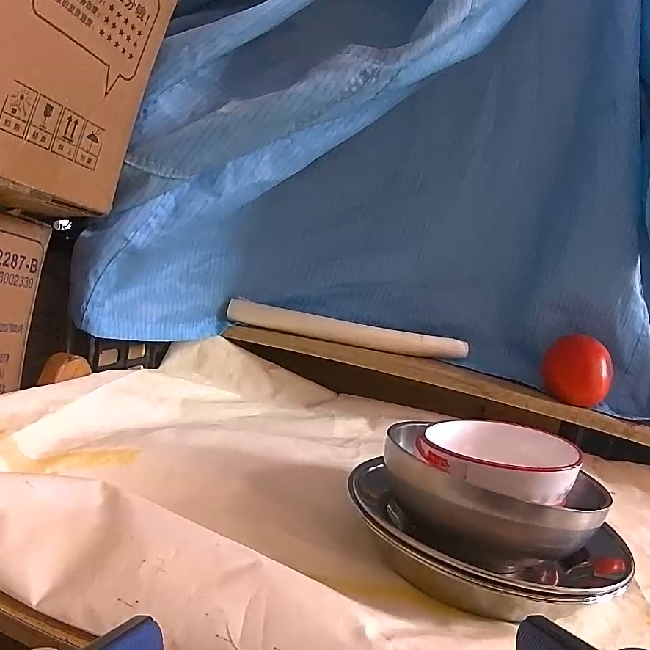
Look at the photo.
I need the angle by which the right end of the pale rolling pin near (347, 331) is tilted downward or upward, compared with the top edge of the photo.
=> downward by 11 degrees
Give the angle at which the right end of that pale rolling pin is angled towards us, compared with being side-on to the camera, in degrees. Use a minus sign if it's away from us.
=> -5
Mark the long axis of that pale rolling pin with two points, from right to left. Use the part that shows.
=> (467, 357) and (227, 311)
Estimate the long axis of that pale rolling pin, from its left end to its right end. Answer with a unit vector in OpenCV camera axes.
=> [0.98, 0.18, 0.04]
